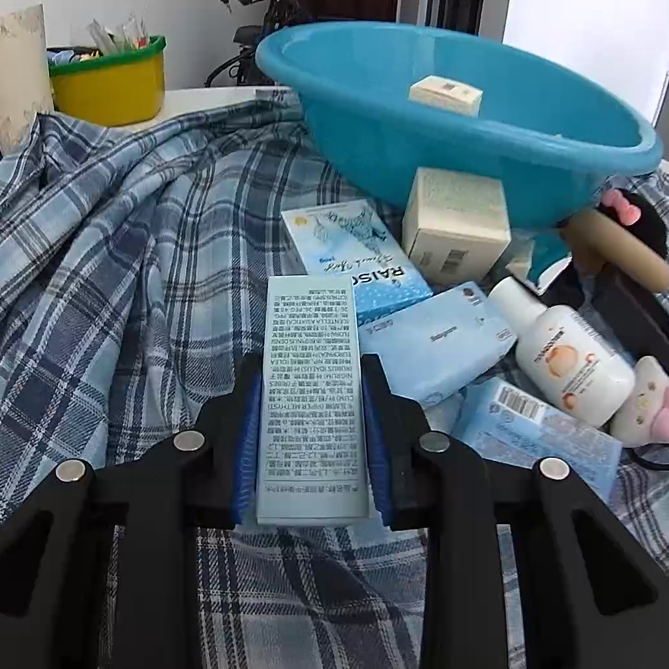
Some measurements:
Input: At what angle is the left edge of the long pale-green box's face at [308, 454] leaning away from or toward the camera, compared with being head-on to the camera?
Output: 0 degrees
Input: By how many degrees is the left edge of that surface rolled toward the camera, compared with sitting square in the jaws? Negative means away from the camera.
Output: -1
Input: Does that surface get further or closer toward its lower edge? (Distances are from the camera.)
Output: closer
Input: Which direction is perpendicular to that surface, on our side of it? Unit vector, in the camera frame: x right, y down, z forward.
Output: (0.05, -0.43, -0.90)
